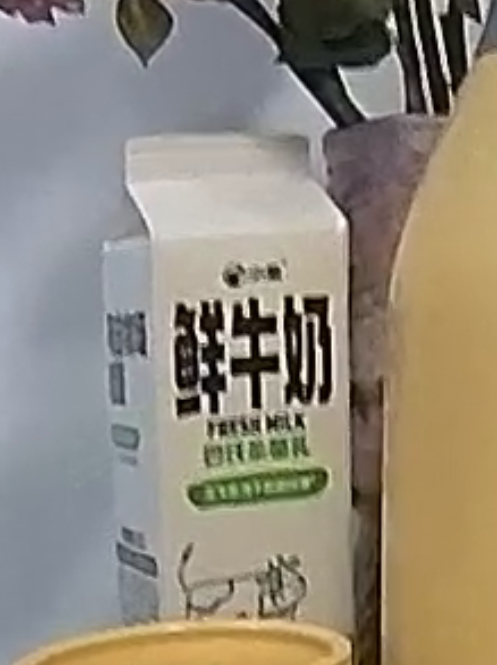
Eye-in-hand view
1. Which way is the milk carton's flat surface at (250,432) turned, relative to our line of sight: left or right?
right
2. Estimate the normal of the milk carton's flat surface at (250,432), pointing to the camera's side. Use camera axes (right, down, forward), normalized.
(0.25, -0.01, -0.97)
